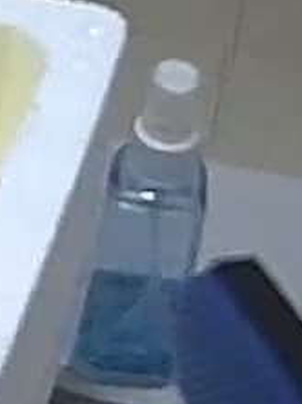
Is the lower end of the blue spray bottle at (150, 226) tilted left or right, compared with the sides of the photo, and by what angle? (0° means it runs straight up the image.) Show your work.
Ends: lower (109, 390); upper (183, 61)
Result: 13° left

